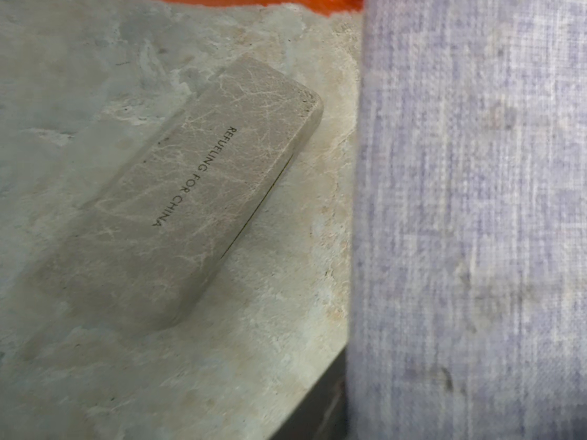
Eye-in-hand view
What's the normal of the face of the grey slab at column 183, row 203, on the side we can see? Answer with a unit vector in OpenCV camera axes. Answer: [-0.12, -0.19, -0.98]
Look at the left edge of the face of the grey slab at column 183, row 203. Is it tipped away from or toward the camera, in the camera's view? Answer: Away from the camera.
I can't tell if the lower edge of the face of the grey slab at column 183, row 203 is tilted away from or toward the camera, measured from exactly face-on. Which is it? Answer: Toward the camera.
